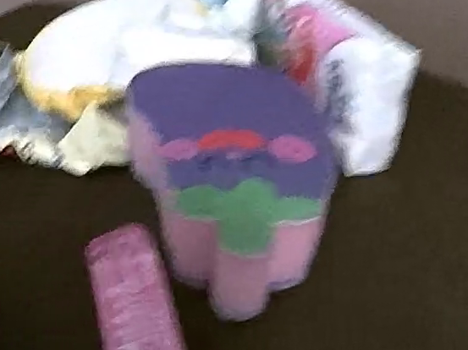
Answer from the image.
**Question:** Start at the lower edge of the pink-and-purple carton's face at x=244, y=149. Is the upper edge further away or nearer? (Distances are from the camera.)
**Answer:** Further away

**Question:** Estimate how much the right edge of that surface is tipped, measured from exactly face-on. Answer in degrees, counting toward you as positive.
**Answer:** -6

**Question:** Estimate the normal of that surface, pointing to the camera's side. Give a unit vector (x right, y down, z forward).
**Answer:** (0.04, -0.79, -0.62)

